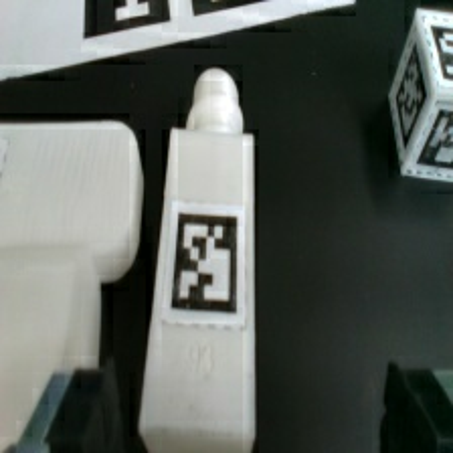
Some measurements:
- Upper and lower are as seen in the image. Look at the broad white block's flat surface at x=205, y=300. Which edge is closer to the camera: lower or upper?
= lower
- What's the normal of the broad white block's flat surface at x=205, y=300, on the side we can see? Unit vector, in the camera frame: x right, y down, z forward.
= [0.02, -0.56, -0.83]
